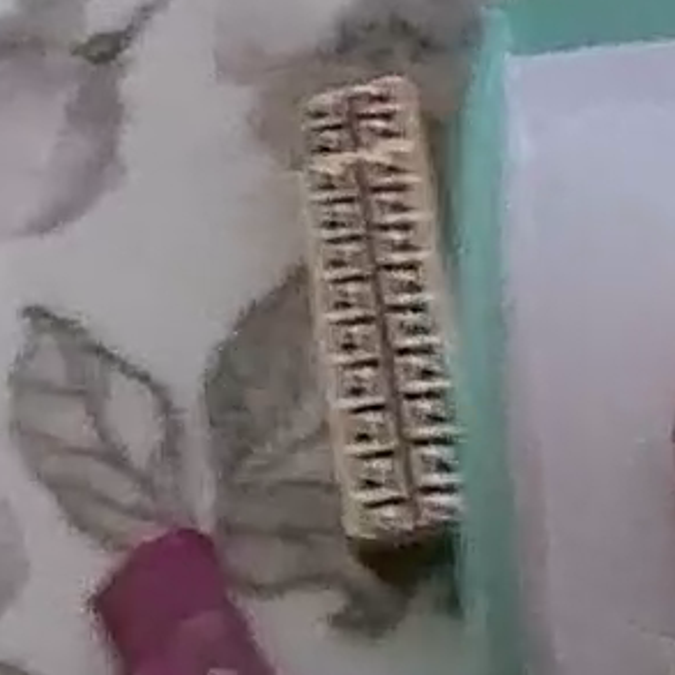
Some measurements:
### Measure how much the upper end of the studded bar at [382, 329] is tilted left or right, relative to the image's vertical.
left by 5 degrees

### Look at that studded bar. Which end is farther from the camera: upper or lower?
upper

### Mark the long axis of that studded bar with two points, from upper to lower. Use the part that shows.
[364, 76] and [410, 581]

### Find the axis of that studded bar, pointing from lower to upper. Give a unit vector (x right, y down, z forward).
[-0.07, -0.86, 0.51]

